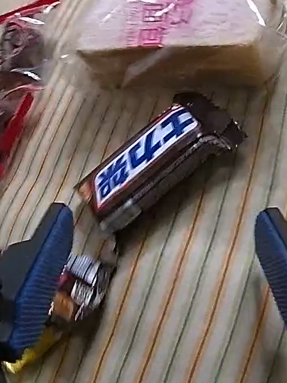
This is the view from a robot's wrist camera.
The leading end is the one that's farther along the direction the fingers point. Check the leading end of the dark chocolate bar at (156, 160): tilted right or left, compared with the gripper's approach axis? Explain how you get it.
Ends: right (220, 104); left (92, 215)
Axis, left to right (right, down, forward): [0.76, -0.65, -0.05]
Fingers: [0.04, -0.44, 0.90]
Result: Right
